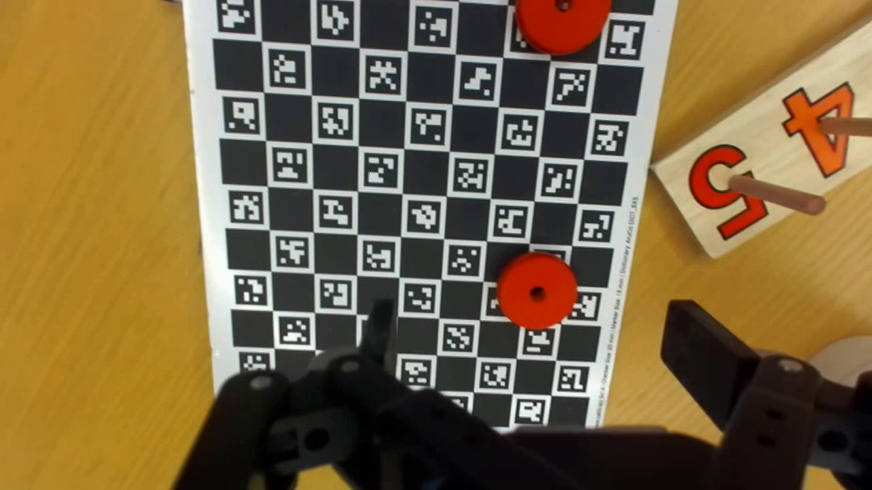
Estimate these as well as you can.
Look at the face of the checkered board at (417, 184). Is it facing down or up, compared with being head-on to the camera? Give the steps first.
Normal (right, down, forward): x=0.01, y=0.28, z=-0.96
Result: Down.
